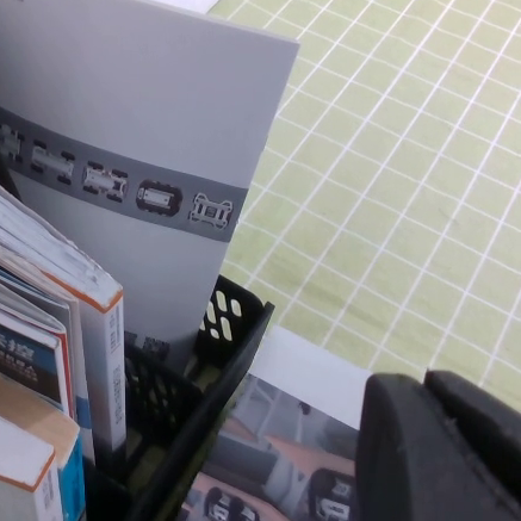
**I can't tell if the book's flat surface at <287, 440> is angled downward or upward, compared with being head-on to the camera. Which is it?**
Up

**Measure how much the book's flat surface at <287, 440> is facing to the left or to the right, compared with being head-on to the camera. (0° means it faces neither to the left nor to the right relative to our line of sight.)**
13° right

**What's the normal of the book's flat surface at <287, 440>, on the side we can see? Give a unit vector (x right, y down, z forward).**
x=0.17, y=-0.57, z=-0.80

